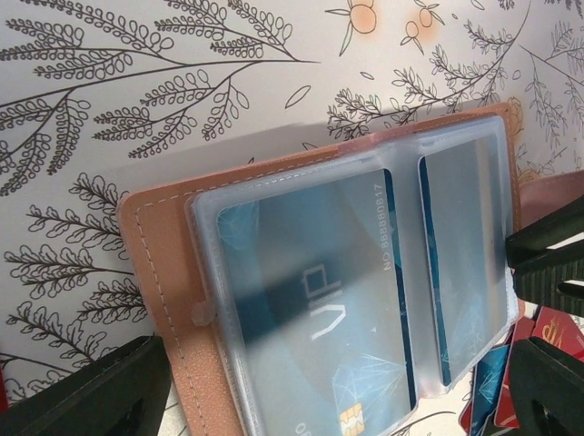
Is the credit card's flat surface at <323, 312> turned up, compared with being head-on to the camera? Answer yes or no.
No.
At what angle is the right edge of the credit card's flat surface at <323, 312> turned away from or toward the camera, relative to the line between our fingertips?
Away by 36 deg.
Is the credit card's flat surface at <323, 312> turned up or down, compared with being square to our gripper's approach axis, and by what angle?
Up by 15 deg.
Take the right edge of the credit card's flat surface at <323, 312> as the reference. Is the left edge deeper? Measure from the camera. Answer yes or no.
No.
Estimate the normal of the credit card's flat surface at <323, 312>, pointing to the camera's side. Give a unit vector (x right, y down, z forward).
(0.48, 0.13, -0.87)
